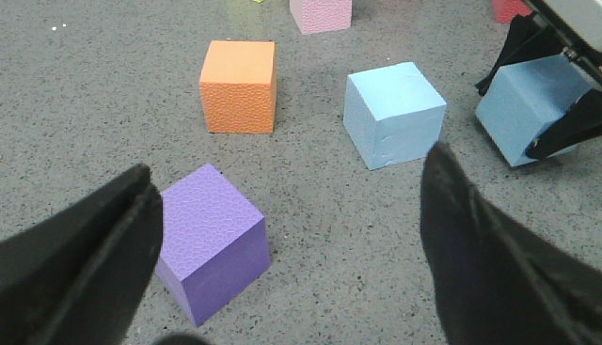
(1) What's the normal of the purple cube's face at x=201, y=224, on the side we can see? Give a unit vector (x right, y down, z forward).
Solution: [0.00, -0.63, -0.77]
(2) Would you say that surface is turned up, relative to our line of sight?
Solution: yes
